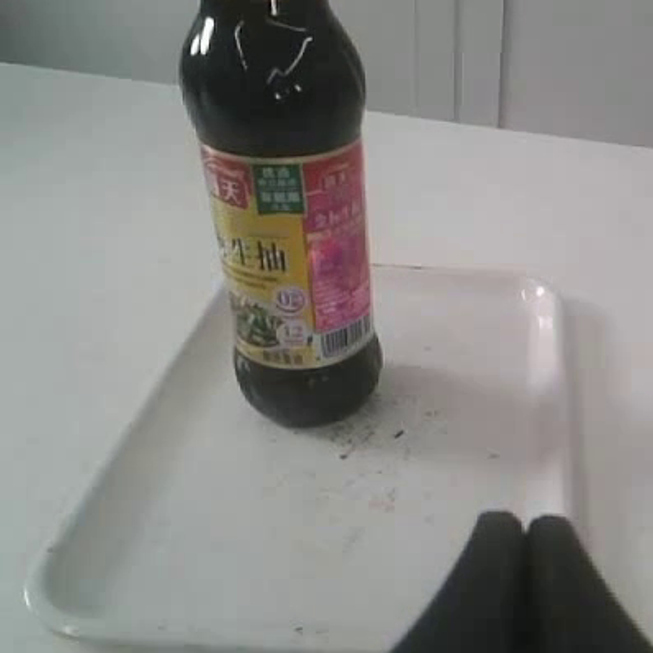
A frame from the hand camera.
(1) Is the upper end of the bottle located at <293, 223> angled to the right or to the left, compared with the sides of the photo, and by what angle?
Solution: 8 deg left
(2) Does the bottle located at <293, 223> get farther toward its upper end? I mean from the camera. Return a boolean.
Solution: False
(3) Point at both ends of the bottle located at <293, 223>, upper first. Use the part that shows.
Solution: <263, 0> and <319, 424>
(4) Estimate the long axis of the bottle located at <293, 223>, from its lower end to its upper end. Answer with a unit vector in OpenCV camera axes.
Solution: [-0.09, -0.84, -0.54]
